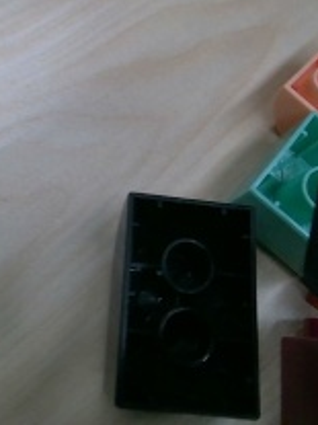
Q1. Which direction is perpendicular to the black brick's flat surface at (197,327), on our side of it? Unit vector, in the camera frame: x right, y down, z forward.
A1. (0.16, -0.22, -0.96)

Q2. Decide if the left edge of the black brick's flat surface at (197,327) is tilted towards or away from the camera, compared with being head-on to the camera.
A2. towards

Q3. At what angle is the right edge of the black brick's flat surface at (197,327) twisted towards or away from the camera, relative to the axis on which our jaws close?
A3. 0°

